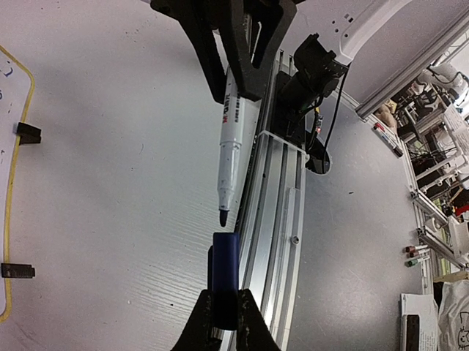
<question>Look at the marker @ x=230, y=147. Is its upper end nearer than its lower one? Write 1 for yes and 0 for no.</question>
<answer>0</answer>
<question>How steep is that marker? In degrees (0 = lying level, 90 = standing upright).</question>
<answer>20 deg</answer>
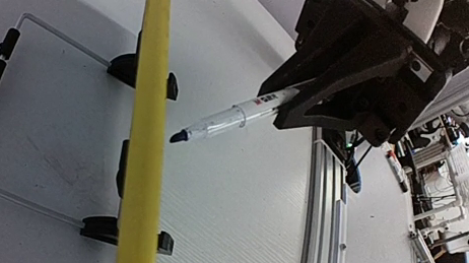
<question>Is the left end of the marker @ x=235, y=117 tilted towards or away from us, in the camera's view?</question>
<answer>towards</answer>
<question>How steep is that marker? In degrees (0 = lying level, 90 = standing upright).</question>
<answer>17 deg</answer>
